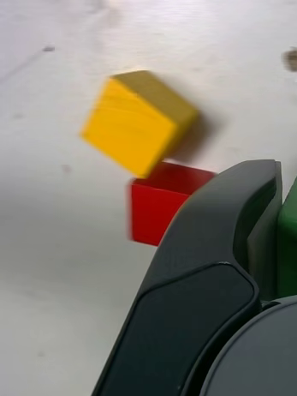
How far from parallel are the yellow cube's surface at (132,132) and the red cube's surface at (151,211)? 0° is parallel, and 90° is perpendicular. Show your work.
Normal (right, down, forward): (-0.39, 0.37, -0.84)
Other normal: (-0.44, 0.37, -0.82)
Result: 3°
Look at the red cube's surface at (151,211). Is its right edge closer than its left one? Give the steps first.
Normal (right, down, forward): (-0.44, 0.37, -0.82)
Result: yes
